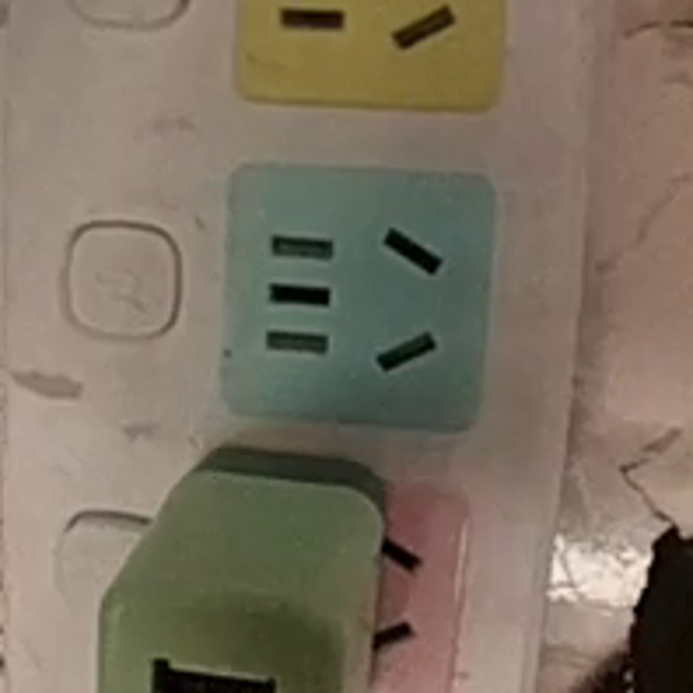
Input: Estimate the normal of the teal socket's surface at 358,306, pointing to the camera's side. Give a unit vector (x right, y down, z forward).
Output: (-0.11, 0.24, -0.96)
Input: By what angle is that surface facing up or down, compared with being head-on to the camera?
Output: Down by 12 degrees
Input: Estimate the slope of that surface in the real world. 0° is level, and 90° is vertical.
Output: 0 degrees
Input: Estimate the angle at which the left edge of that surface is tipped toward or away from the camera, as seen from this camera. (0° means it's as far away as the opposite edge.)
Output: Away by 6 degrees
